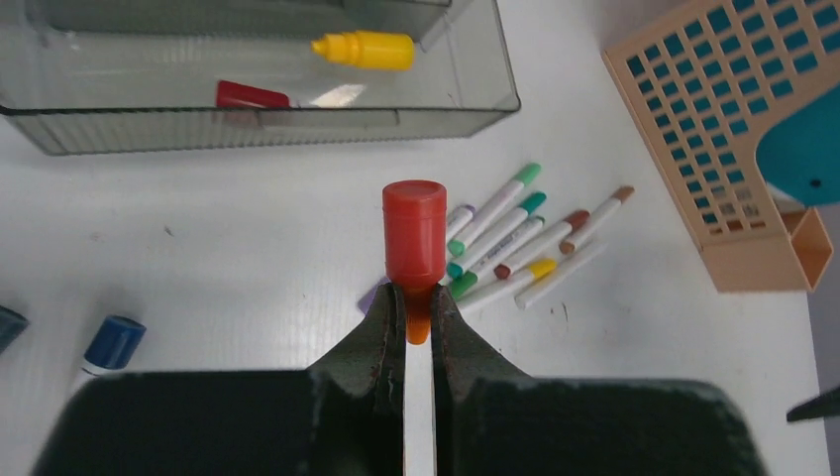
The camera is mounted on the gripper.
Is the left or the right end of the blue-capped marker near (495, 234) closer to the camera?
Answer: The left end.
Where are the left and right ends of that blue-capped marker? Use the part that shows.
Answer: (449, 275) and (543, 193)
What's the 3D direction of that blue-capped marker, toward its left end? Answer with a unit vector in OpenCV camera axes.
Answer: x=-0.71, y=0.54, z=-0.46
